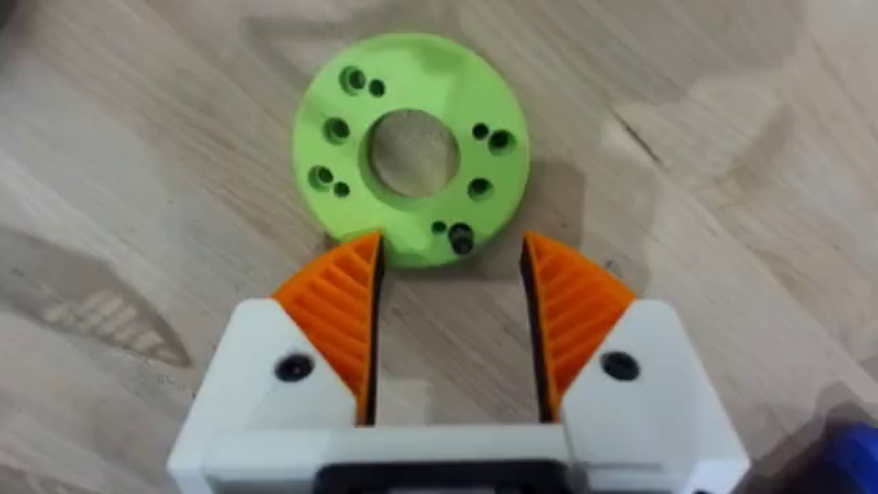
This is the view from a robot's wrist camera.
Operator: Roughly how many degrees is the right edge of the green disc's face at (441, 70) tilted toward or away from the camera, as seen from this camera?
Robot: 2 degrees toward
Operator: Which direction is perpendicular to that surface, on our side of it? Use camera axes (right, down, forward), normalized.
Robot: x=-0.04, y=0.35, z=-0.94
